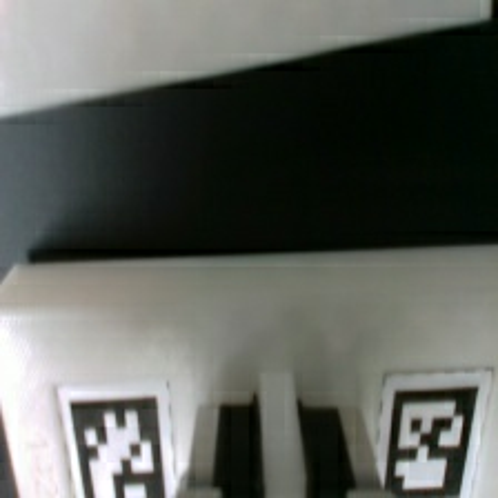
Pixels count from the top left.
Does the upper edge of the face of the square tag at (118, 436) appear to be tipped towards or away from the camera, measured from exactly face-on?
towards
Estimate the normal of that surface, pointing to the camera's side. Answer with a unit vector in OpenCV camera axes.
[0.03, 0.34, -0.94]
